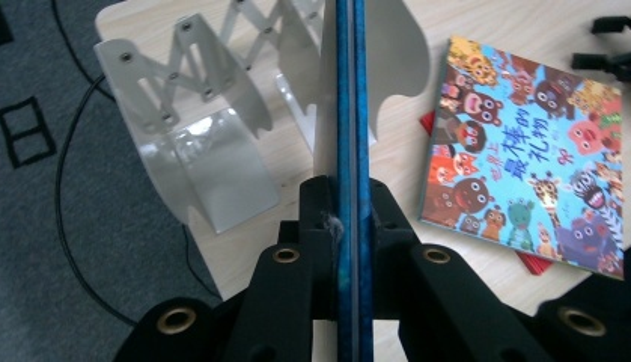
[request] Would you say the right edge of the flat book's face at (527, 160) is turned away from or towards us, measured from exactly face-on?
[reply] Away.
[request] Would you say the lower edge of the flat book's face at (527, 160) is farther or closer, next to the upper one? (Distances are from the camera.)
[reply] Closer.
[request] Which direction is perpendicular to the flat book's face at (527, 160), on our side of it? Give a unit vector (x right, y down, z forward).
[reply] (0.13, -0.26, -0.96)
